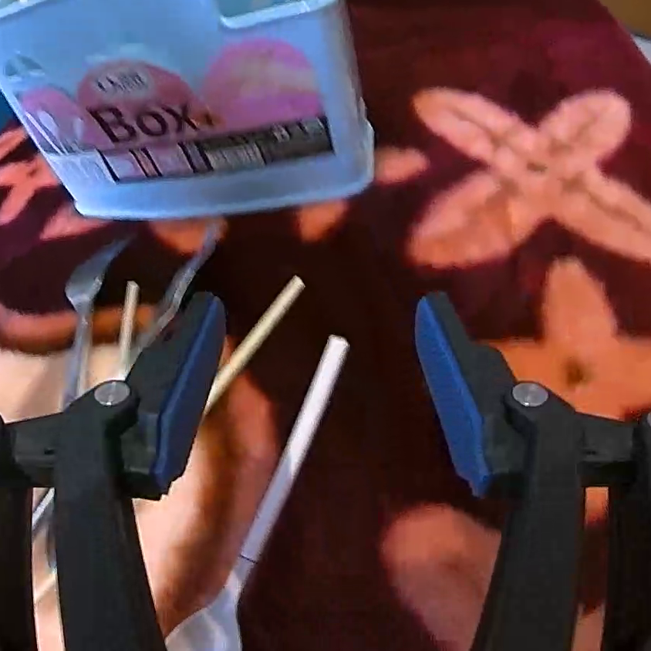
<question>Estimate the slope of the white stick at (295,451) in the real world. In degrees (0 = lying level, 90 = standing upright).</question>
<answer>1°.</answer>
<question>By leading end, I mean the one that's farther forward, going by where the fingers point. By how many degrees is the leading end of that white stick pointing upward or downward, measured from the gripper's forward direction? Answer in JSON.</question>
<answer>{"direction": "up", "degrees": 34}</answer>
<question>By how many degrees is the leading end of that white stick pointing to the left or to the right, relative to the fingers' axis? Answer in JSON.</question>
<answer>{"direction": "right", "degrees": 24}</answer>
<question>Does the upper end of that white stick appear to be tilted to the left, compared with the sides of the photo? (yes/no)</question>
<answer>No.</answer>
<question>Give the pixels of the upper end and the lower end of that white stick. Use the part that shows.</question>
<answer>(341,337) and (246,561)</answer>
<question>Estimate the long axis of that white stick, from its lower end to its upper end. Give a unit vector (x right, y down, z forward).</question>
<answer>x=0.34, y=-0.86, z=0.39</answer>
